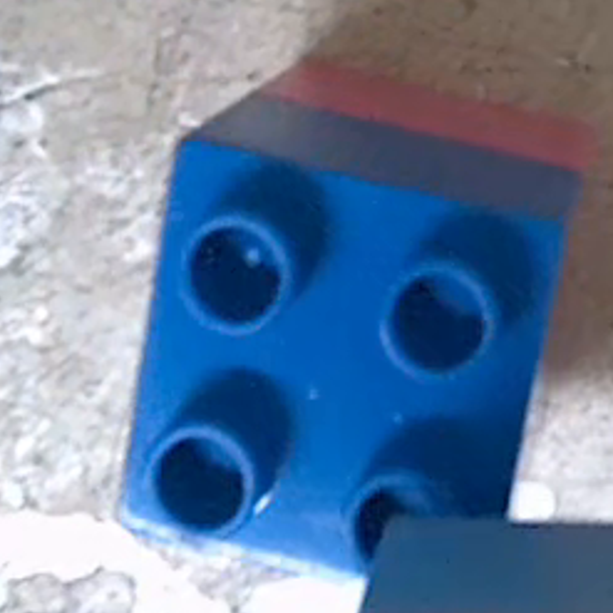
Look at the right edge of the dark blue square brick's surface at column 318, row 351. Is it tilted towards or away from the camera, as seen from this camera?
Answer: towards
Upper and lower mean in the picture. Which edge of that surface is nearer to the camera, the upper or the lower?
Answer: upper
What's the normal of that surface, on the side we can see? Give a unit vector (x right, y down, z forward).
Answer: (-0.22, 0.22, -0.95)
